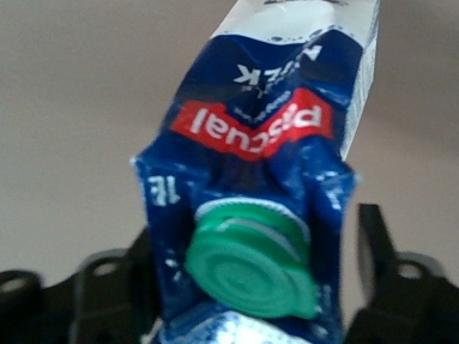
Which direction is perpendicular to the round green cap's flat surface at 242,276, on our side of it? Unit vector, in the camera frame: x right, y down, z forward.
(-0.30, 0.66, -0.69)
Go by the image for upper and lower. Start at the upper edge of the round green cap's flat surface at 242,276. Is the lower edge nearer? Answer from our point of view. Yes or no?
No.
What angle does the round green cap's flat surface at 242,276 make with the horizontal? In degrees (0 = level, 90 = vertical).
4 degrees.
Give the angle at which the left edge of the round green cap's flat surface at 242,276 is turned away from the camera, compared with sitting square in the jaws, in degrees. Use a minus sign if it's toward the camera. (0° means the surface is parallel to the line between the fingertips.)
11
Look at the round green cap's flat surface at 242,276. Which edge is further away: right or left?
The left edge.
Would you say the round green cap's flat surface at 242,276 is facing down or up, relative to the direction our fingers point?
Down.
